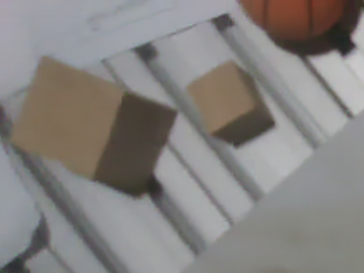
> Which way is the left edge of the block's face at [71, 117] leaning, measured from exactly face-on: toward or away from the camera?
Away
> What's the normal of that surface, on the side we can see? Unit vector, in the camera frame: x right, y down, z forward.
[-0.46, -0.20, -0.86]
